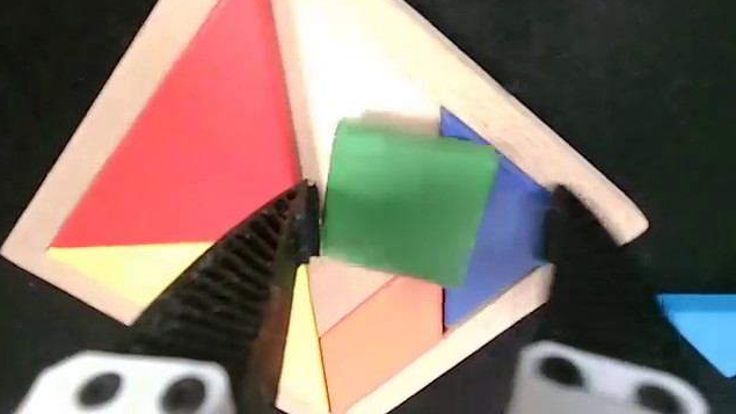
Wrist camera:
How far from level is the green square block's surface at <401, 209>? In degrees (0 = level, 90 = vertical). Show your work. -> Normal (right, down, forward): (0.05, 0.52, -0.85)
Up: (-0.03, 0.54, -0.84)
Result: 5°
